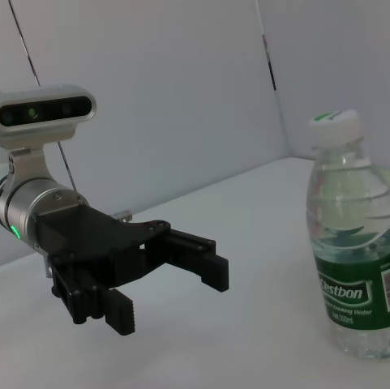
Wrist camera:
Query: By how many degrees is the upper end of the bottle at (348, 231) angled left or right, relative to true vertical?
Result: 4 deg right.
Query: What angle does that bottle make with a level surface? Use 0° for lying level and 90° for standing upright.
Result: 80 deg.
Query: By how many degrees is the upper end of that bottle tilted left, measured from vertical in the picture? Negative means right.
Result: 6
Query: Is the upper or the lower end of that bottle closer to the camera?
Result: Upper.
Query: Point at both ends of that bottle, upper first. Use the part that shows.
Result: (335, 111) and (362, 358)
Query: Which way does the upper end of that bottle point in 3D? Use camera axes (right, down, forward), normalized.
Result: [-0.14, -0.98, -0.15]
